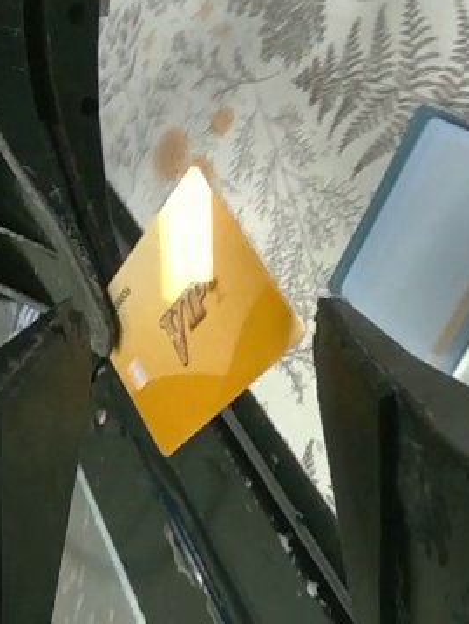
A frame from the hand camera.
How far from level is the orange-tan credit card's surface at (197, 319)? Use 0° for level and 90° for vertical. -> 19 deg.
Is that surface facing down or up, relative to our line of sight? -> Down.
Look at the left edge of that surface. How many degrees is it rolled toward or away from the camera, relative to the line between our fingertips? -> Away by 47 deg.
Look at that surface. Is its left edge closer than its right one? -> No.
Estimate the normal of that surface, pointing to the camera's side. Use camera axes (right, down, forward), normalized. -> x=-0.71, y=0.20, z=-0.68
